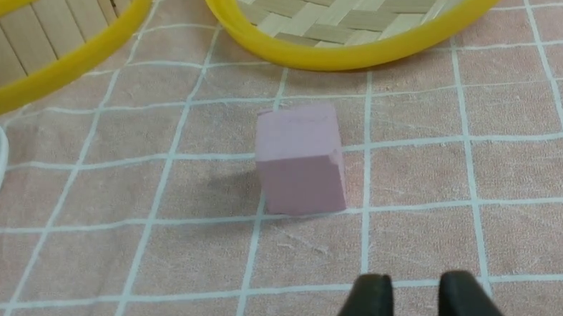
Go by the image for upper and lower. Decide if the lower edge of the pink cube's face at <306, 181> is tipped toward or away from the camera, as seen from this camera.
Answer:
Away.
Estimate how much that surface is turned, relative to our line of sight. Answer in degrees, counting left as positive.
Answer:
4
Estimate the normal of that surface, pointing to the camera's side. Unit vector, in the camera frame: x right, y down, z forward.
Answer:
[-0.07, 0.69, -0.72]
